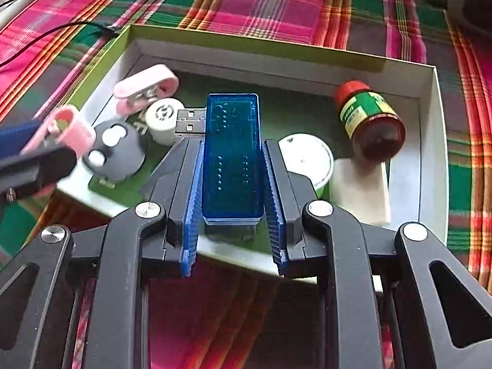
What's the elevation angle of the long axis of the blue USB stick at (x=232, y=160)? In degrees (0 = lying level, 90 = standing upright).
10 degrees
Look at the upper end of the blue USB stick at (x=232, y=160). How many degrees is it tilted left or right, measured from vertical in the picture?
left by 1 degree
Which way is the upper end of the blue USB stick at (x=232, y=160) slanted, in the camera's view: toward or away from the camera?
away
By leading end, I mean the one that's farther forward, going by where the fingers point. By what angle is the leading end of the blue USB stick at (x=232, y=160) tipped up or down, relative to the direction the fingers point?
up by 41 degrees
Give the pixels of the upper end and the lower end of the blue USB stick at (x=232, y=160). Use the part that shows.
(x=231, y=93) and (x=233, y=225)
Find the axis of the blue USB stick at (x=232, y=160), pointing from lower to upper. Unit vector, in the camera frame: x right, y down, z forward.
[-0.03, -0.97, 0.24]
